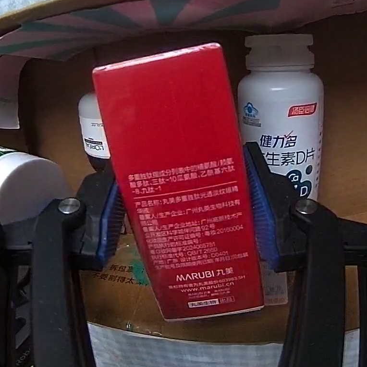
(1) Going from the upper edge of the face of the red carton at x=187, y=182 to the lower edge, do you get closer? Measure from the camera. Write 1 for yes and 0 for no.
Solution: 0
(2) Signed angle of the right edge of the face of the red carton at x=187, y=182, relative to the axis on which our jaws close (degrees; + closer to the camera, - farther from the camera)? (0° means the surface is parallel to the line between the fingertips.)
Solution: 3
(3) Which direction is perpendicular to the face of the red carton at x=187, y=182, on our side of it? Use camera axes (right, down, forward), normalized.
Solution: x=-0.05, y=0.35, z=-0.94
